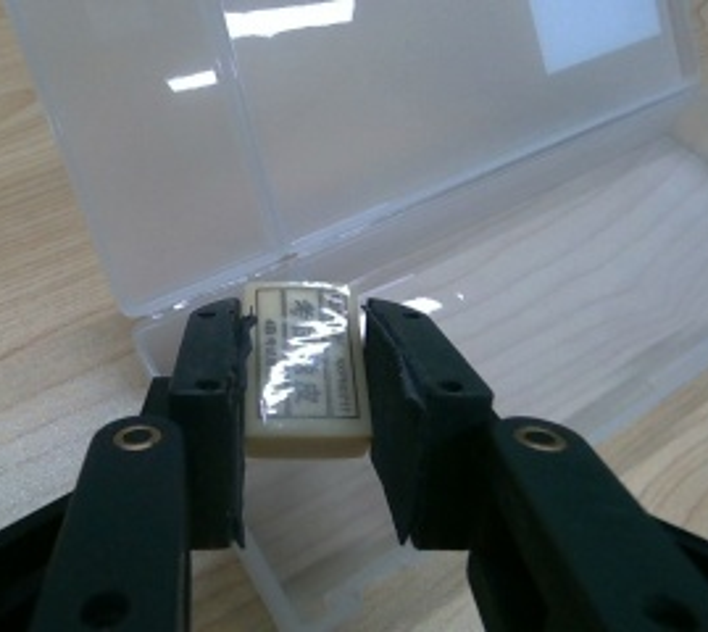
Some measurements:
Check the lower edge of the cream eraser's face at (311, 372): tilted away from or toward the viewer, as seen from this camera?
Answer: Toward.
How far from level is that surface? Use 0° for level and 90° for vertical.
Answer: 2 deg.
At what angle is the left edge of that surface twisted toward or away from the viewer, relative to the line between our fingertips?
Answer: Toward by 4 deg.
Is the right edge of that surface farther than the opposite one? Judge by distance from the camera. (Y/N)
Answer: Y
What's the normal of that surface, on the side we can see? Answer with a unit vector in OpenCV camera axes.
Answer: [0.21, -0.58, -0.79]
